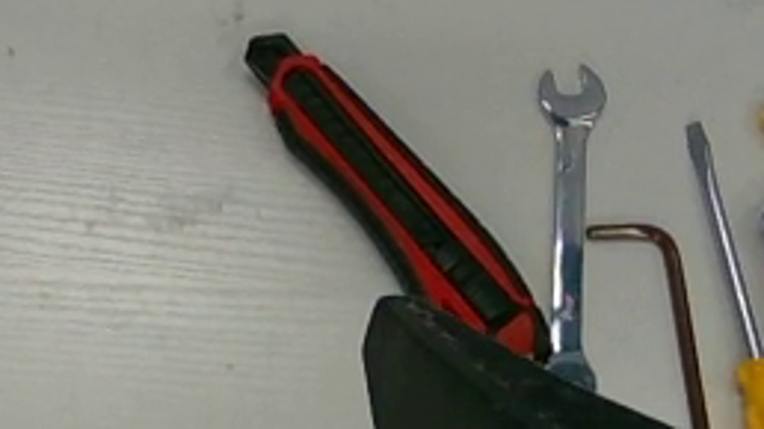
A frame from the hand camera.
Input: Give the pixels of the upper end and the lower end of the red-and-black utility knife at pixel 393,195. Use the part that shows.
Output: 249,43 and 546,357
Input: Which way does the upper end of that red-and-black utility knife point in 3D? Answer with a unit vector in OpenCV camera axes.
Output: x=-0.66, y=-0.73, z=0.18
